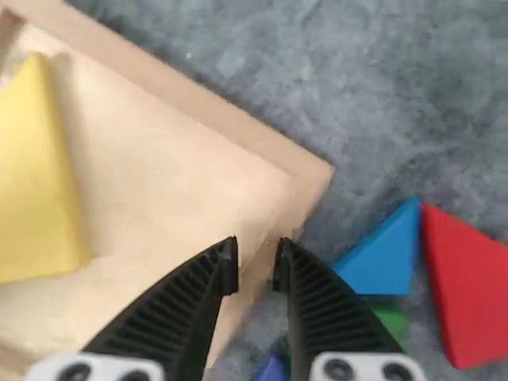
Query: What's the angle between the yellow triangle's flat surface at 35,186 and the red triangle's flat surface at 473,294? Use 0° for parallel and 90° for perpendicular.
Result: 4 deg
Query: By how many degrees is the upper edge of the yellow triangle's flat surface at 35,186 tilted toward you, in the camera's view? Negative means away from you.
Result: 11
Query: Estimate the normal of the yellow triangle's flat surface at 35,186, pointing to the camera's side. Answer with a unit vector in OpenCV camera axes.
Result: [-0.01, 0.17, -0.98]
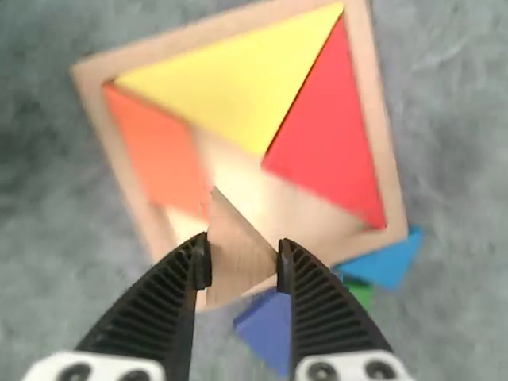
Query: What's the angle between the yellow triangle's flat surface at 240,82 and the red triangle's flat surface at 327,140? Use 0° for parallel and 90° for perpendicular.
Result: 1 deg
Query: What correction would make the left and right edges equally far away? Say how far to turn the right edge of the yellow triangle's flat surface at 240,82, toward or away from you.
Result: turn it toward me by 4 deg
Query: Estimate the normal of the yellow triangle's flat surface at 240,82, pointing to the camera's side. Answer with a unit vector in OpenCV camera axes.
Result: [0.11, 0.28, -0.96]
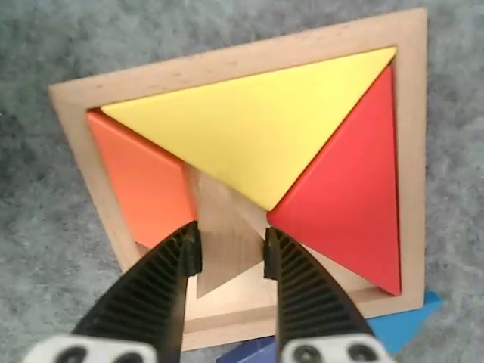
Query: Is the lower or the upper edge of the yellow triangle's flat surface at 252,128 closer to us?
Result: upper
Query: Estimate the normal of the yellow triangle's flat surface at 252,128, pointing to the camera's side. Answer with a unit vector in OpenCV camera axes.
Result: [0.04, 0.38, -0.92]
